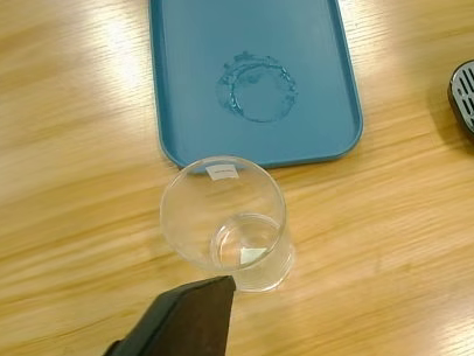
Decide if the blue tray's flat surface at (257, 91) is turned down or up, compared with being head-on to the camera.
Up
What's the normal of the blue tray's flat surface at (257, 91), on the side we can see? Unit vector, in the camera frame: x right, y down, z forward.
[-0.22, -0.48, -0.85]
